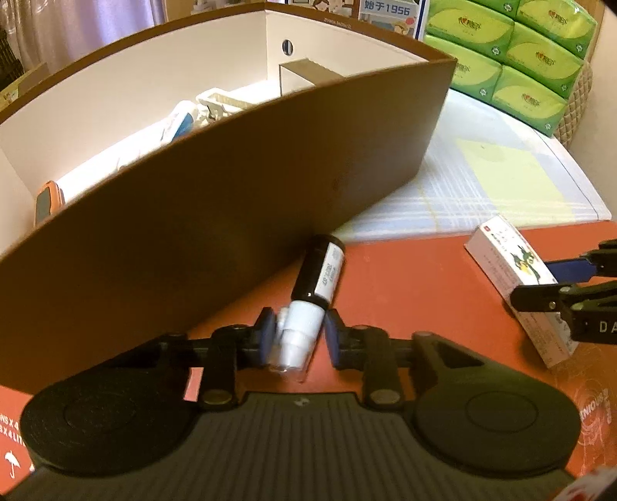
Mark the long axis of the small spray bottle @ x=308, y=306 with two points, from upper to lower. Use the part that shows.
x=332, y=235 and x=283, y=375
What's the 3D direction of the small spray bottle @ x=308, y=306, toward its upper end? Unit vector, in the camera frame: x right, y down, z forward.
[0.30, -0.78, 0.55]
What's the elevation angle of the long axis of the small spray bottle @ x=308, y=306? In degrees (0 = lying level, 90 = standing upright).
1 degree.
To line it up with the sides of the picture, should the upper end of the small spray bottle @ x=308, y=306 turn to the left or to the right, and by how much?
Turn it to the left by 19 degrees.
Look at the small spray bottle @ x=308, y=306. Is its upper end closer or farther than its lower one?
Farther.
